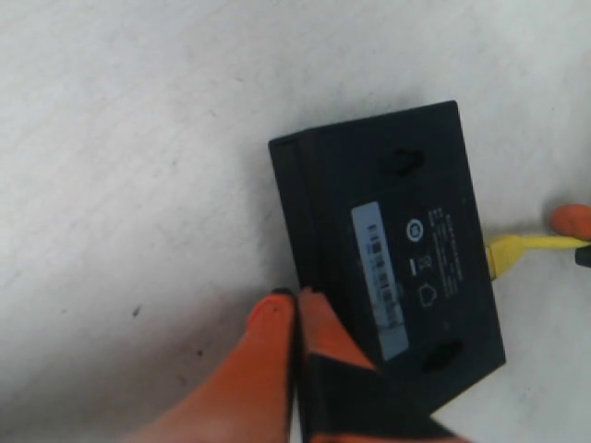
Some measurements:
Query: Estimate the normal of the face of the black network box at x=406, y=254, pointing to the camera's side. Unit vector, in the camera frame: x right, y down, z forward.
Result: (0.52, -0.01, -0.86)
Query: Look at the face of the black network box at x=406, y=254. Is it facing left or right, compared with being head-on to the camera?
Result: Right.
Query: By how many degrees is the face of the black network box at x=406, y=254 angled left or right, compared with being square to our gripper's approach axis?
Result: Right by 33 deg.
